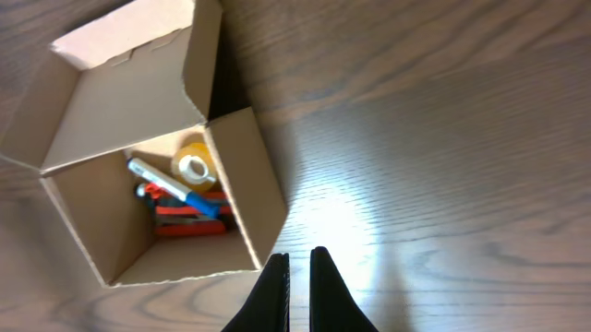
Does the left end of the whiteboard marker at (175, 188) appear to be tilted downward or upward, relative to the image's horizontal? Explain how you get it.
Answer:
Ends: left (128, 160); right (218, 214)
Result: up
